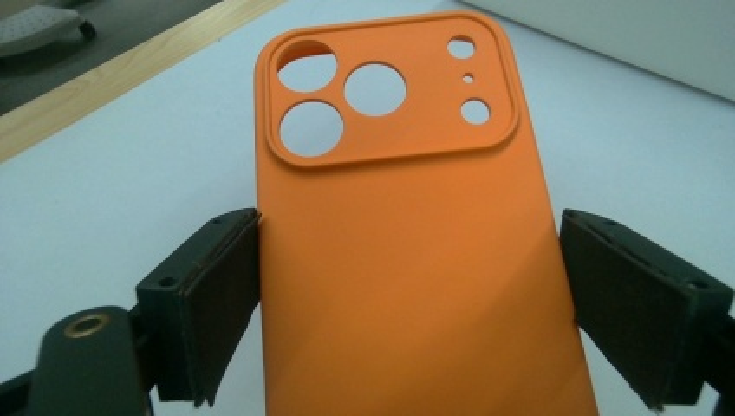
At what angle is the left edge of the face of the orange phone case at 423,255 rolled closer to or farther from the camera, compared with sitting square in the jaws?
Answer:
2 degrees farther
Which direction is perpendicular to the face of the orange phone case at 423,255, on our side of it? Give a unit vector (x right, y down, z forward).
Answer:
(-0.04, -0.21, -0.98)
